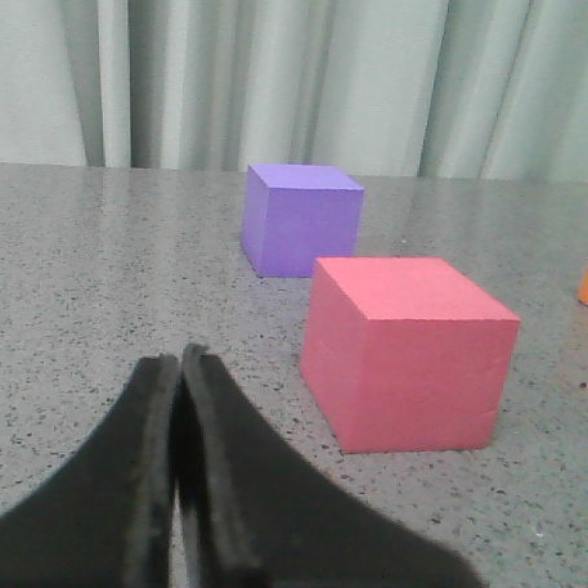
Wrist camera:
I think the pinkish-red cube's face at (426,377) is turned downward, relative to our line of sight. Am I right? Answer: yes
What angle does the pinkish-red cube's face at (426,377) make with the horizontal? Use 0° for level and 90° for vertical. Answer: 90°
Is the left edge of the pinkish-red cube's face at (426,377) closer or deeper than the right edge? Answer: closer
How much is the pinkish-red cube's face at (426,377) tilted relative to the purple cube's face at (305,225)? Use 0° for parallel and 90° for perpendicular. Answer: 1°
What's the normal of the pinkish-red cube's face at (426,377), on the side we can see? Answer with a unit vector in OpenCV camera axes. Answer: x=0.25, y=0.43, z=-0.87
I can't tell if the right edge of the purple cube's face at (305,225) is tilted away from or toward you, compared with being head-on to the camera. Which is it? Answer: away from me
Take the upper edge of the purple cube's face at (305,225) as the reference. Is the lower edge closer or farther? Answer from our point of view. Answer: farther
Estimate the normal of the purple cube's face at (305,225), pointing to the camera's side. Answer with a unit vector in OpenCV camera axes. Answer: x=0.25, y=0.45, z=-0.86
